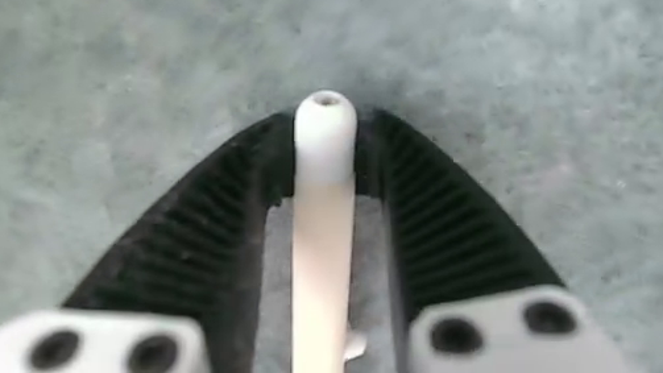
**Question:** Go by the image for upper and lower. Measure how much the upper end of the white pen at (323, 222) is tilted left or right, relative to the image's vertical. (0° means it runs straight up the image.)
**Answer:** 2 deg right

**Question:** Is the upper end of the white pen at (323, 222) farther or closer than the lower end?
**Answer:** closer

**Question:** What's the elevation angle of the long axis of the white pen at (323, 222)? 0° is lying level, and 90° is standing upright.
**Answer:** 1 deg

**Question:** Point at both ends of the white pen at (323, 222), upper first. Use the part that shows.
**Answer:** (327, 91) and (319, 372)

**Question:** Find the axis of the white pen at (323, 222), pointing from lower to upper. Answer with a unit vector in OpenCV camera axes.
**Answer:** (0.02, -0.81, -0.59)

